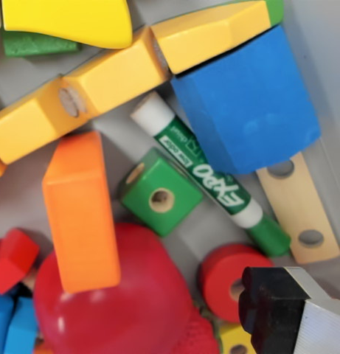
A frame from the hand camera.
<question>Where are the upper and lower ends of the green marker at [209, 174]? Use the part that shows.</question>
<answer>[141, 101] and [284, 254]</answer>
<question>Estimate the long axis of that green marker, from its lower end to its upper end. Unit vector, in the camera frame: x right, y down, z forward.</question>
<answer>[-0.66, -0.69, -0.31]</answer>
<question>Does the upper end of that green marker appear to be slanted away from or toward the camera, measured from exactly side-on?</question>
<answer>Toward.</answer>
